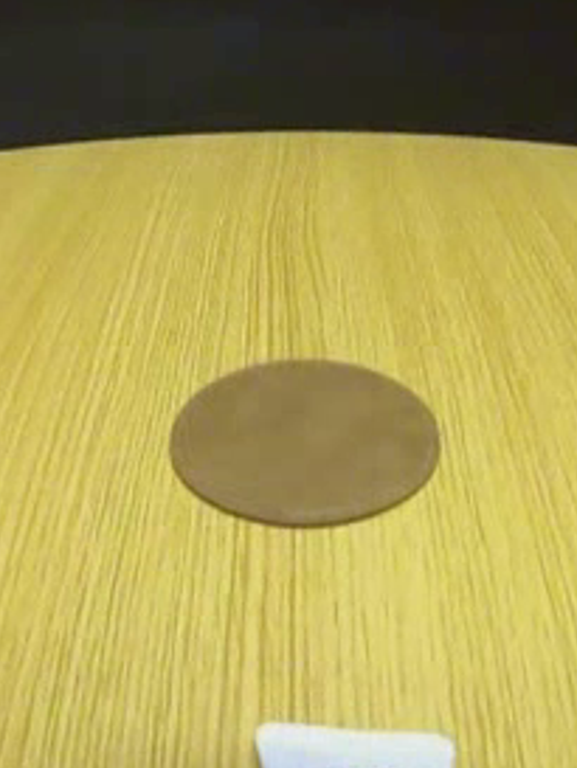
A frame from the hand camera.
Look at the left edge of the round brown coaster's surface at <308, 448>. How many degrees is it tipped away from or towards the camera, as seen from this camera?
0 degrees
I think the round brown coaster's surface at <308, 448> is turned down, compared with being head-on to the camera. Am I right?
Nope
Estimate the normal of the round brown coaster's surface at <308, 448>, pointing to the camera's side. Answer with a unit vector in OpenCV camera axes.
(-0.02, -0.79, -0.61)
